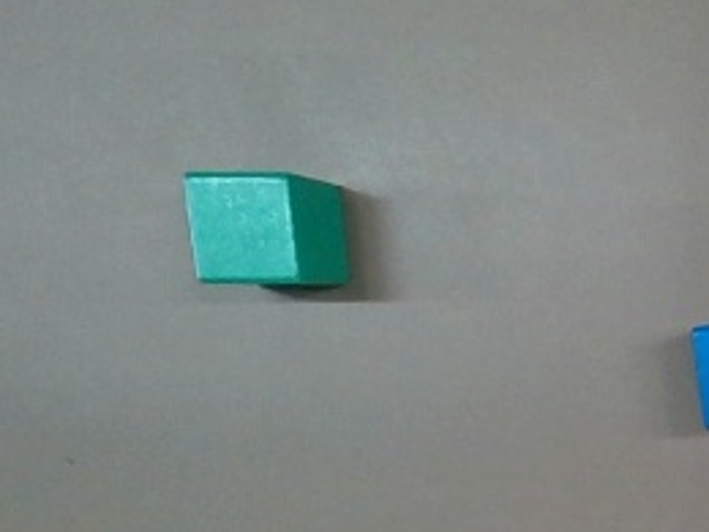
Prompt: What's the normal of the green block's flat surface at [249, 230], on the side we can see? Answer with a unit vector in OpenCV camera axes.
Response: x=-0.40, y=0.00, z=-0.91

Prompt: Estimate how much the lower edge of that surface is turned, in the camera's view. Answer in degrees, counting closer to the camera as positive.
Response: 1

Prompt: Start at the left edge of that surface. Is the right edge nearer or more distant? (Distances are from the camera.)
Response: Nearer

